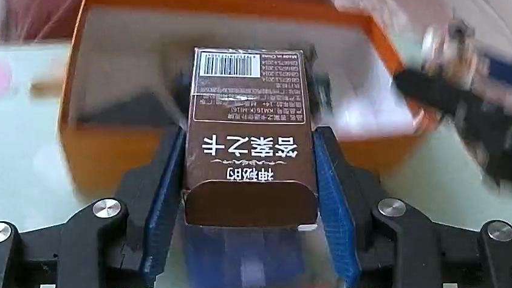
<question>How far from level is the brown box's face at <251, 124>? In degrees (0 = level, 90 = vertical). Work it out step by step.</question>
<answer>Normal (right, down, forward): x=0.05, y=-0.47, z=-0.88
Up: x=0.27, y=-0.56, z=-0.79
Result: 15 deg</answer>
